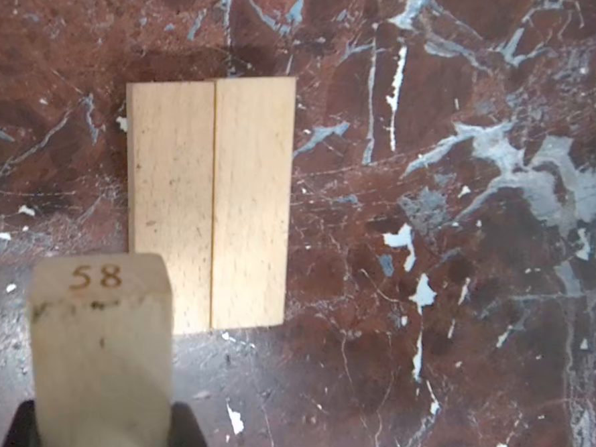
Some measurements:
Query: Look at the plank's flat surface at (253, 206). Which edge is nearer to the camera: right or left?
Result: the left edge
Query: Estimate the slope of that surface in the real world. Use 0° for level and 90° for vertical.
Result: 0°
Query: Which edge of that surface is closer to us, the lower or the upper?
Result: the upper edge
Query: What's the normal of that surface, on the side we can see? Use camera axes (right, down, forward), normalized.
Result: [0.45, 0.29, -0.85]
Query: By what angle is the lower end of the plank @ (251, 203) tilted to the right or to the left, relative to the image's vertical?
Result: to the left by 2°
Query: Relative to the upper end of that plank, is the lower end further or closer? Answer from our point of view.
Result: further
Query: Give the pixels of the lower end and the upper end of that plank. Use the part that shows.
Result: (247, 332) and (254, 77)
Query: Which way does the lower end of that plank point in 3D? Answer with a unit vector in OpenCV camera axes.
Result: [-0.06, 0.96, 0.29]
